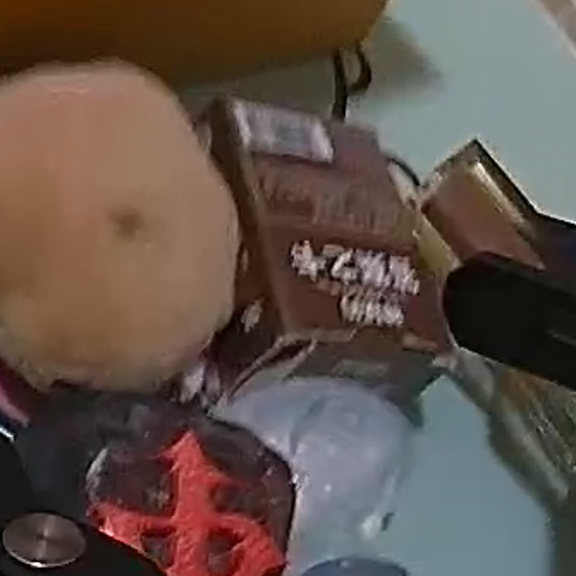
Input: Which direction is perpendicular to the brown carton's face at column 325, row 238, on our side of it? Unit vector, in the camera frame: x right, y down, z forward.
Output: (0.53, -0.55, -0.64)
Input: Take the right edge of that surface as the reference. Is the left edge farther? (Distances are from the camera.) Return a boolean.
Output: False
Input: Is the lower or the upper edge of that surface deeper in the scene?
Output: Upper.
